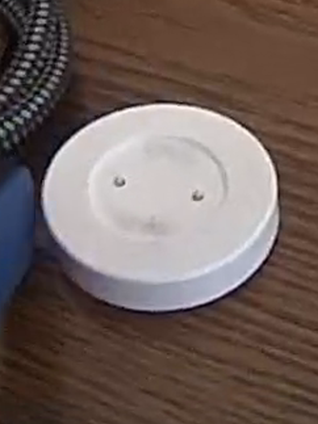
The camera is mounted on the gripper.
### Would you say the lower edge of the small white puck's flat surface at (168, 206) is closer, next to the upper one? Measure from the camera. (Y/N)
Y

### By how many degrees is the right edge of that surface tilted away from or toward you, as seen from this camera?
5° toward me.

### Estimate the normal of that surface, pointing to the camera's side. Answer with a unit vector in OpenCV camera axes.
x=-0.08, y=-0.60, z=-0.80

